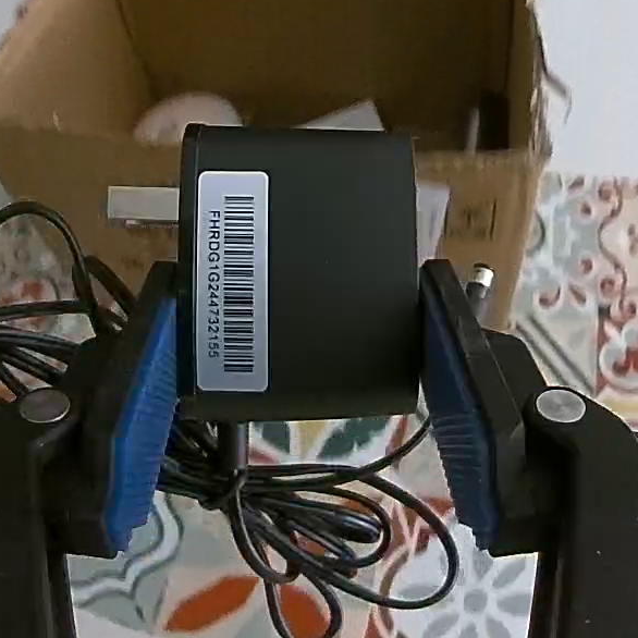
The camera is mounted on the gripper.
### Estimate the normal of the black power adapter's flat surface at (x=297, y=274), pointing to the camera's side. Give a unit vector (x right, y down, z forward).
[0.06, -0.09, -0.99]

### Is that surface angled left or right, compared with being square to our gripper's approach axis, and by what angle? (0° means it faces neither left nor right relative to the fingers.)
Right by 2 deg

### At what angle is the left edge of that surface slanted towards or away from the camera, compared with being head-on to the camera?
Towards the camera by 2 deg

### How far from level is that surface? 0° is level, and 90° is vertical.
23 deg

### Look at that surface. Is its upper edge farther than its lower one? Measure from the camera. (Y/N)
Y

